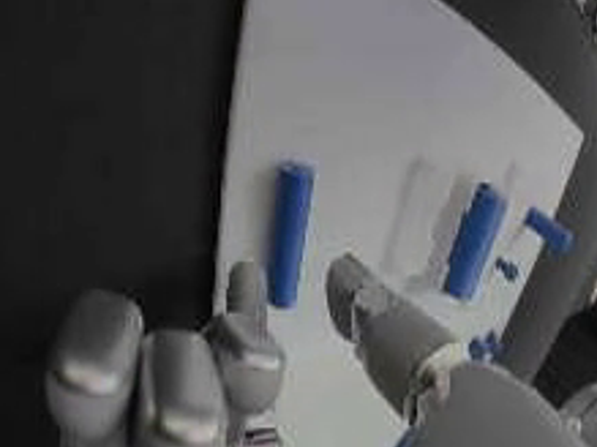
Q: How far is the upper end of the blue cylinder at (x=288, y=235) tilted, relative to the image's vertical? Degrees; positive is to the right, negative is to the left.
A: 6
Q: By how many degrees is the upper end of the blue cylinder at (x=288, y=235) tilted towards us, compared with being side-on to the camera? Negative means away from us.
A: 21
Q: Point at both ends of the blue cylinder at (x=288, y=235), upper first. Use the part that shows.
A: (x=297, y=162) and (x=281, y=307)
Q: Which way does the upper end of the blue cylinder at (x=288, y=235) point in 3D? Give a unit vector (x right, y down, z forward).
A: x=0.14, y=-0.94, z=-0.32
